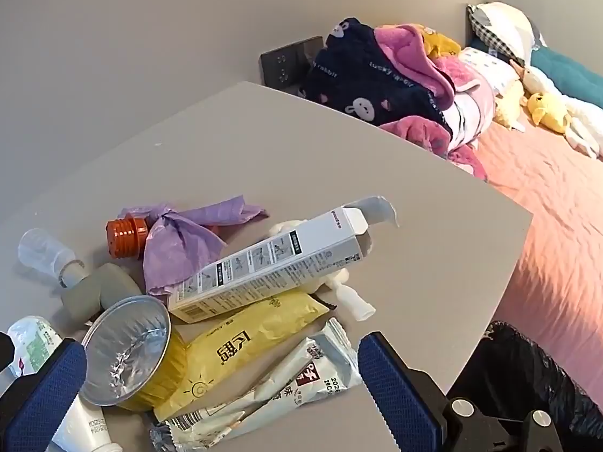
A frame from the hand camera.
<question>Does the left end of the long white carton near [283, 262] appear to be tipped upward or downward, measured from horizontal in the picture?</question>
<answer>Downward</answer>
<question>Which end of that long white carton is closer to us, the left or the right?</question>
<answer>The right end</answer>
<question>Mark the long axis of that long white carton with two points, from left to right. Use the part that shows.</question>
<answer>[169, 310] and [394, 210]</answer>
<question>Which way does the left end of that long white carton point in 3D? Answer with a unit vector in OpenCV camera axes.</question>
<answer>x=-0.90, y=0.42, z=0.11</answer>
